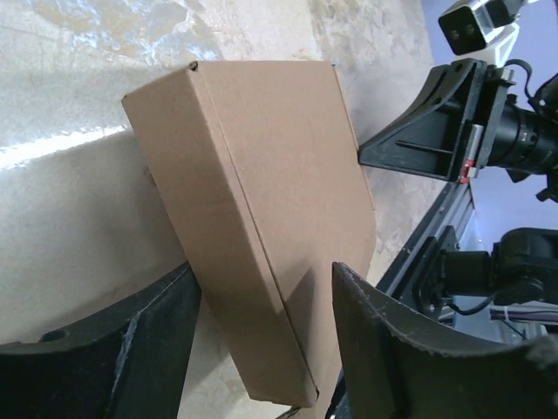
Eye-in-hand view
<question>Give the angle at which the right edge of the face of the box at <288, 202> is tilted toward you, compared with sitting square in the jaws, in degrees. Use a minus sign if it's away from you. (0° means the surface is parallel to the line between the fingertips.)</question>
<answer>-61</answer>
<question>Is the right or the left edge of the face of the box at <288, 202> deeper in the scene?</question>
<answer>The right edge.</answer>
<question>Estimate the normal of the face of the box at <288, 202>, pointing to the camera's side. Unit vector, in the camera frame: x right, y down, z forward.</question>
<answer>(0.88, -0.17, -0.44)</answer>
